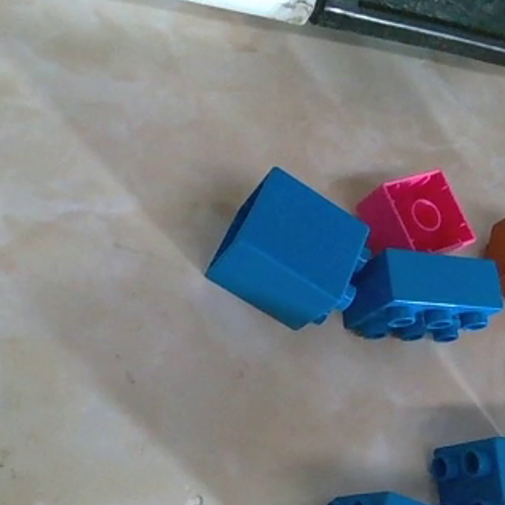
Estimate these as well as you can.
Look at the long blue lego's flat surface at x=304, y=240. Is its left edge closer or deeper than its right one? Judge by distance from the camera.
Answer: closer
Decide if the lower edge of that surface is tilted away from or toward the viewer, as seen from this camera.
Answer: toward the viewer
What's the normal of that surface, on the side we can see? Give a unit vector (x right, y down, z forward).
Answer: (0.36, -0.39, -0.85)
